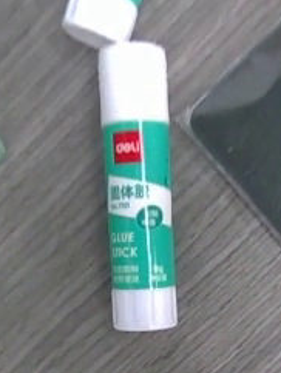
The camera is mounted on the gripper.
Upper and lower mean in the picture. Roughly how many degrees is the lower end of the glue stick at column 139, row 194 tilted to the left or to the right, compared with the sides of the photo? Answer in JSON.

{"direction": "right", "degrees": 2}

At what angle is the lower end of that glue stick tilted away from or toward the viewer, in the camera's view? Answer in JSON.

{"direction": "toward", "degrees": 5}

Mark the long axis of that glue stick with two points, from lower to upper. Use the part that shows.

column 145, row 331 and column 133, row 42

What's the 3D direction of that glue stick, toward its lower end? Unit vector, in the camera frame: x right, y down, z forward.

(0.04, 0.99, -0.10)

